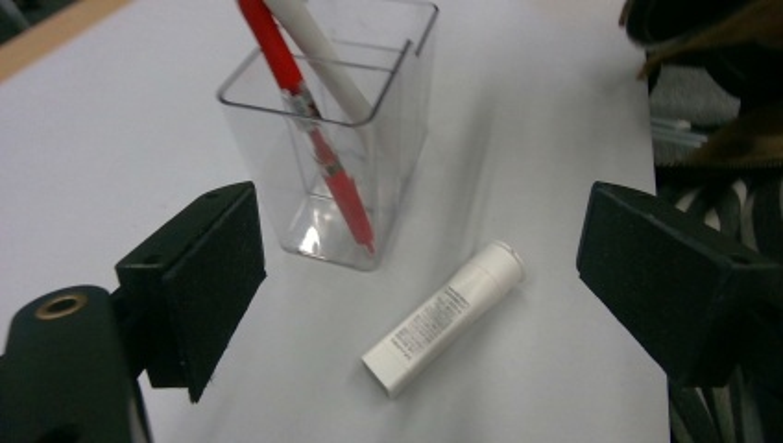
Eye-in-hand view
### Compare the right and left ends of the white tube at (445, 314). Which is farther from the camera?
The right end

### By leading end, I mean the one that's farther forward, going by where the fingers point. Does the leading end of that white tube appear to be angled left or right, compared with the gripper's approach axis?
Right

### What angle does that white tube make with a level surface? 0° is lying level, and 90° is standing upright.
3 deg

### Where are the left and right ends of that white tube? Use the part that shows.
(375, 378) and (514, 252)

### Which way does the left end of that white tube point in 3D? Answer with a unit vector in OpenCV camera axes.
x=-0.75, y=0.57, z=-0.33

